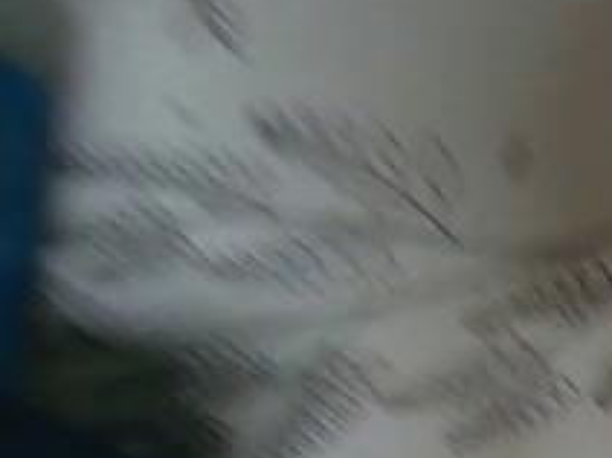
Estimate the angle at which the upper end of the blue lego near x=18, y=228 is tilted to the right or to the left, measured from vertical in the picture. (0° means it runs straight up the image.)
Right by 3°

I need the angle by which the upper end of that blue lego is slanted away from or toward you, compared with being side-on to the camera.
Toward by 33°

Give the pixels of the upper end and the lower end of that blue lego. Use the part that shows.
x=28, y=65 and x=9, y=389

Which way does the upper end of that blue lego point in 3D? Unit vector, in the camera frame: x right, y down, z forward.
[0.15, -0.84, -0.52]

